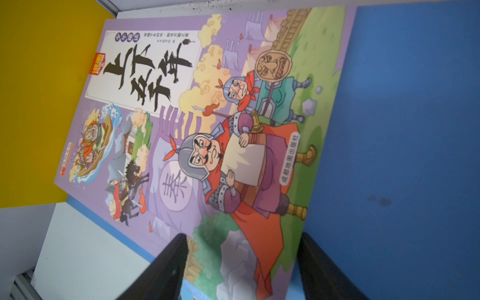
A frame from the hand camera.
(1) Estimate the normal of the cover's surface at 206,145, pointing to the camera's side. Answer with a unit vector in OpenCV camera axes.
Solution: [-0.35, -0.13, -0.93]
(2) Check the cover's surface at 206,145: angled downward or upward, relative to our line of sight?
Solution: Up
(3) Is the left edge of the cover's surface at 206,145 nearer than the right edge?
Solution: No
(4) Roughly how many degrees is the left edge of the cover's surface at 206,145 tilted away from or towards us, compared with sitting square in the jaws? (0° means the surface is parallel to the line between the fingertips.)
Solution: Away by 20°
